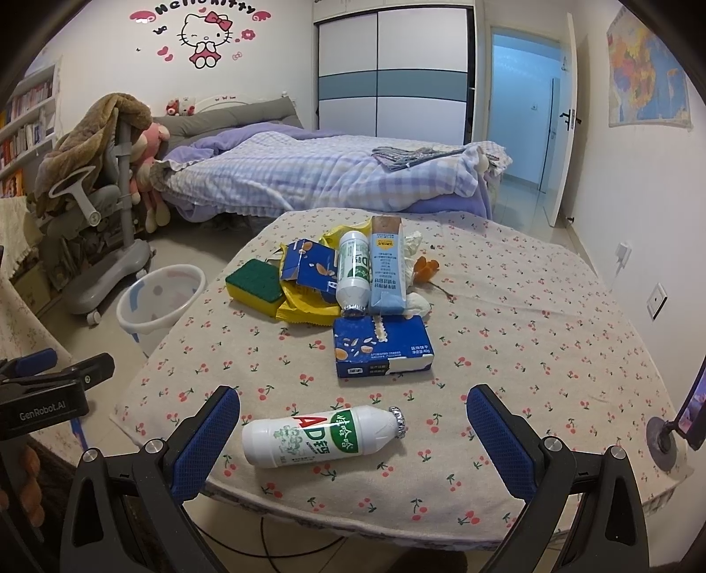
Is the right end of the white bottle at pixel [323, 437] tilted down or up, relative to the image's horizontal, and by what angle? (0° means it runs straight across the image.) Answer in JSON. {"direction": "up", "degrees": 9}
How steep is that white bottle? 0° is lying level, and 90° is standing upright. 2 degrees
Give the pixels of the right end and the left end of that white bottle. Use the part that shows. [404, 421] and [241, 446]
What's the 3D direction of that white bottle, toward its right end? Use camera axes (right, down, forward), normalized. [0.97, -0.10, 0.20]
